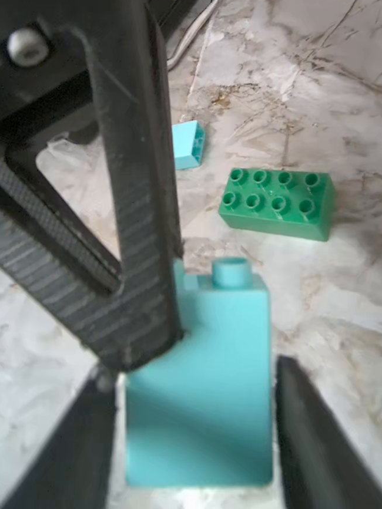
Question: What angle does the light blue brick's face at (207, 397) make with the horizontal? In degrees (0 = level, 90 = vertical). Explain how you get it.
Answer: Normal (right, down, forward): [-0.02, 0.24, -0.97]
Up: [-0.46, -0.39, -0.80]
Result: 46 degrees.

